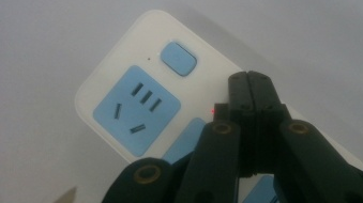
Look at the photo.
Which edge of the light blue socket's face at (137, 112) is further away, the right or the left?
The left edge
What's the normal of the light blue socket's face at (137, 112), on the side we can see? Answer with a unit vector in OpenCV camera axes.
(-0.26, -0.03, -0.97)
